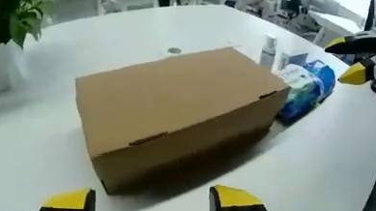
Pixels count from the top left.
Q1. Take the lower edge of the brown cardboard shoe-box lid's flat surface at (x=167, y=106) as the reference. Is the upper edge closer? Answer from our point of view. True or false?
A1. False

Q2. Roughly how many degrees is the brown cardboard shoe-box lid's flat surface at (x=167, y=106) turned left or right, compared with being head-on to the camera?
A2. Right by 2 degrees

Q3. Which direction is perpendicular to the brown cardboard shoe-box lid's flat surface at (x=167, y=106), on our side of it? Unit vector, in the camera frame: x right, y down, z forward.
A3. [0.08, -0.77, -0.63]

